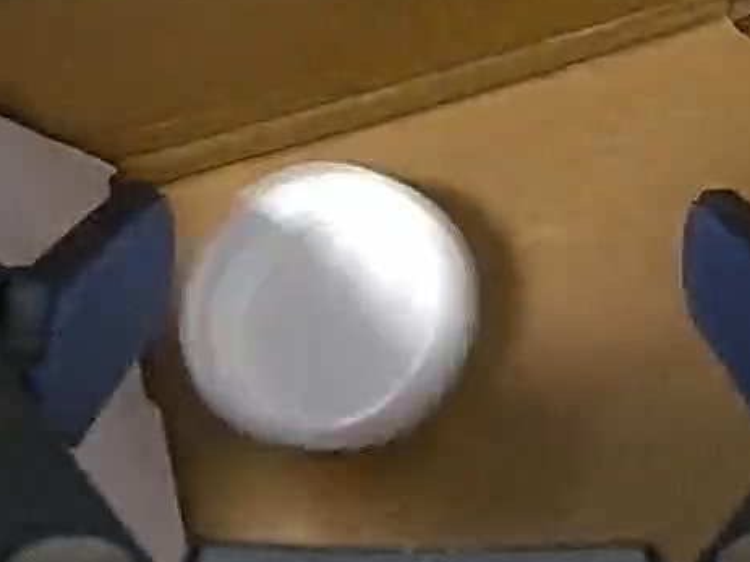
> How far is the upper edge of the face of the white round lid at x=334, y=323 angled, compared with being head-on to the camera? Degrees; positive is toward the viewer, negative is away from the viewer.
-3
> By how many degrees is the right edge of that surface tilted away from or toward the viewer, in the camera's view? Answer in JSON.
{"direction": "toward", "degrees": 14}
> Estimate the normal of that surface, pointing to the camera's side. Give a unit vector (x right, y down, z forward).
(-0.22, -0.09, -0.97)
